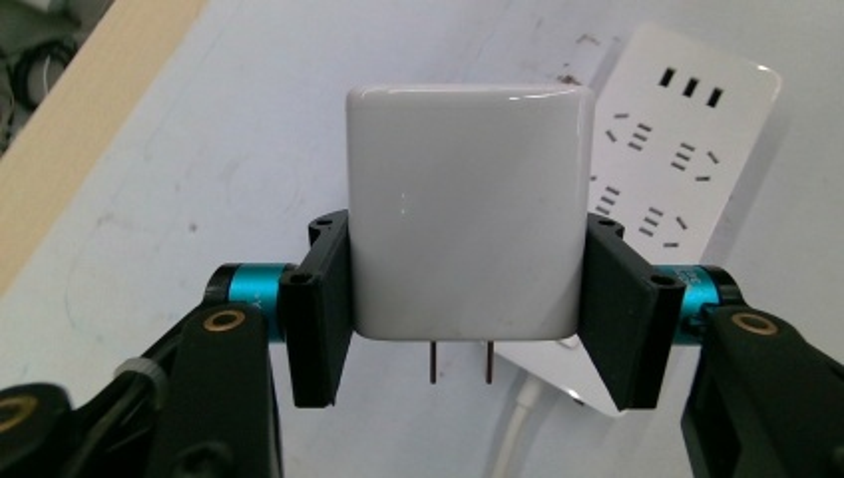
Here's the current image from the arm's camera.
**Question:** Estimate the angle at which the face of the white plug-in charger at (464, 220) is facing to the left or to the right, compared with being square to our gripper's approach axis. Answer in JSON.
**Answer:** {"direction": "left", "degrees": 1}

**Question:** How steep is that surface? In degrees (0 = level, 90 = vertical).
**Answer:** 24 degrees.

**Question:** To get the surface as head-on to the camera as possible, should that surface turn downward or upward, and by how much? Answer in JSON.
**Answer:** {"turn": "up", "degrees": 10}

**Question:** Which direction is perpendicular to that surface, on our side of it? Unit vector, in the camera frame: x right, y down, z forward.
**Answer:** (-0.02, 0.21, -0.98)

